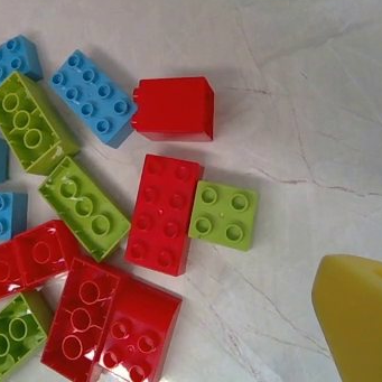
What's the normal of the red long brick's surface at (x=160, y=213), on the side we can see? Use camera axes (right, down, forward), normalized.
x=-0.19, y=-0.08, z=-0.98

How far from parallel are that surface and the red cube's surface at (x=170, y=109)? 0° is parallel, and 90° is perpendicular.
1 degree

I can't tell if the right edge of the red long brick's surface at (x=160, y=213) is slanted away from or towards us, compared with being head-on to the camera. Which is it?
Towards us

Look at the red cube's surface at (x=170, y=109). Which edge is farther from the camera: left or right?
The left edge

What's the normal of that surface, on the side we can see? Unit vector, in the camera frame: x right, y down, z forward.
x=-0.21, y=-0.07, z=-0.97

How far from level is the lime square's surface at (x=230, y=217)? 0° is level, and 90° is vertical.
0 degrees

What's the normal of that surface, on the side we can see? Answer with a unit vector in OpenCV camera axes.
x=-0.21, y=-0.08, z=-0.97

